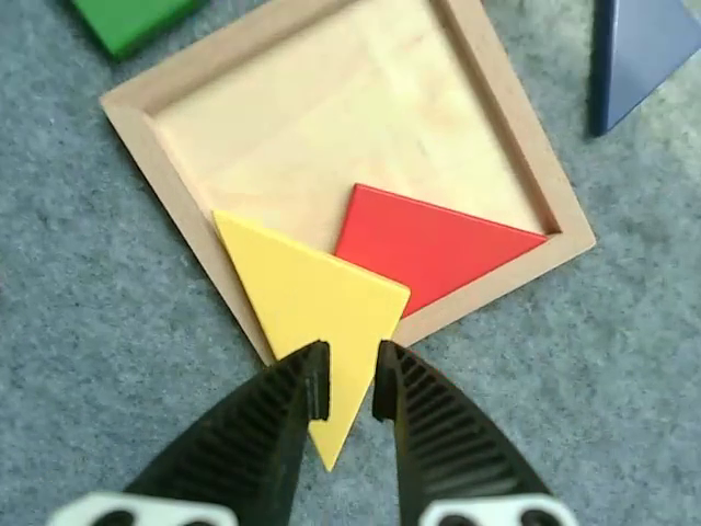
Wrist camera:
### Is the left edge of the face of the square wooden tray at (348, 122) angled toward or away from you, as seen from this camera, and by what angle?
1 deg toward me

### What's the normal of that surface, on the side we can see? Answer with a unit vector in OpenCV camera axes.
x=0.03, y=0.13, z=-0.99

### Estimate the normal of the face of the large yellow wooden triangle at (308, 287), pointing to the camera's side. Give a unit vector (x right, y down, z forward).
x=-0.12, y=0.15, z=-0.98

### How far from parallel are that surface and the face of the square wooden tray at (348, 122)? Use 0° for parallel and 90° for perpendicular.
8 deg

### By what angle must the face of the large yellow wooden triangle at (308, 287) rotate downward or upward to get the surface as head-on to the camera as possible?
turn it 12 deg upward

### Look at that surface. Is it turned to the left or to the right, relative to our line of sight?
to the left

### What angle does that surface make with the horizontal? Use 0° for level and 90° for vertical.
8 deg

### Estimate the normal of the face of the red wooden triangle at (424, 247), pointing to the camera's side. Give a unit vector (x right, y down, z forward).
x=0.02, y=0.15, z=-0.99

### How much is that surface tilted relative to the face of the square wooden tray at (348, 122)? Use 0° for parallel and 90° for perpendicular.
1 deg

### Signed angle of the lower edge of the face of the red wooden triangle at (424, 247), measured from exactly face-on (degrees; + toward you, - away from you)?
-7

